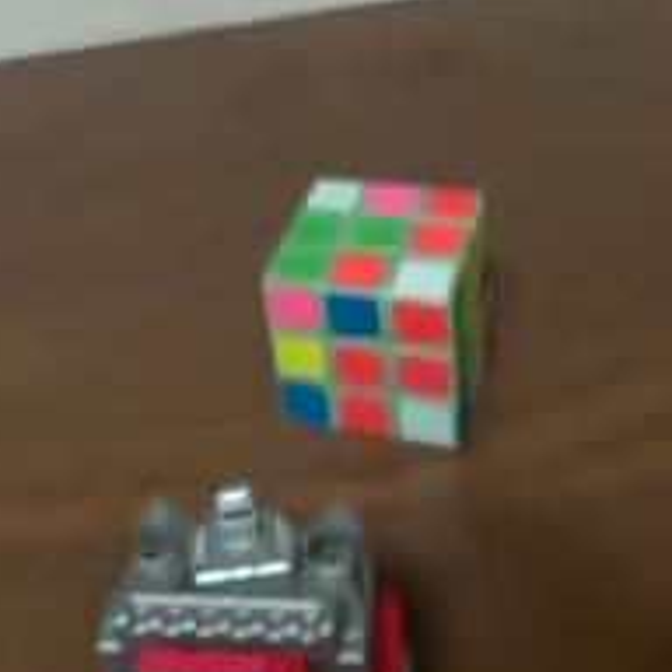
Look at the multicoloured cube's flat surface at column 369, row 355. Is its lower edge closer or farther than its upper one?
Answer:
Farther.
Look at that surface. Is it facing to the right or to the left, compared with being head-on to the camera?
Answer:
Left.
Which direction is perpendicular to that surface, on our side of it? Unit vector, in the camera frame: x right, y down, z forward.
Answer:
[-0.28, 0.67, -0.69]
